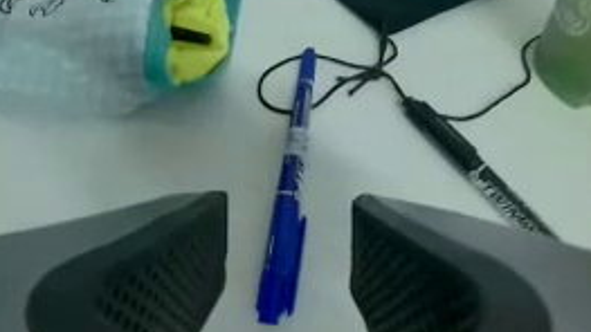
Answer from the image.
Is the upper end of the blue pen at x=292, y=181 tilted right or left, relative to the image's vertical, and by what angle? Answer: Right by 7°.
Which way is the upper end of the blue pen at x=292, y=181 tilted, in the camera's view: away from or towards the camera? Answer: Away.
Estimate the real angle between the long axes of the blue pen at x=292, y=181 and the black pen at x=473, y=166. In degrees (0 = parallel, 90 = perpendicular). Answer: 36°.
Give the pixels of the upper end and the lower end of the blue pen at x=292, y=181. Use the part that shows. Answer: x=308, y=49 and x=274, y=325
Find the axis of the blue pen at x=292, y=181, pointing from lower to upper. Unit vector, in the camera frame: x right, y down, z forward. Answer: [0.11, -0.88, 0.45]
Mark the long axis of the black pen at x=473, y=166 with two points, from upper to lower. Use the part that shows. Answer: x=403, y=97 and x=547, y=243
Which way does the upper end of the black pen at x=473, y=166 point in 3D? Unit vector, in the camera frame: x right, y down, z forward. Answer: [-0.50, -0.77, 0.38]
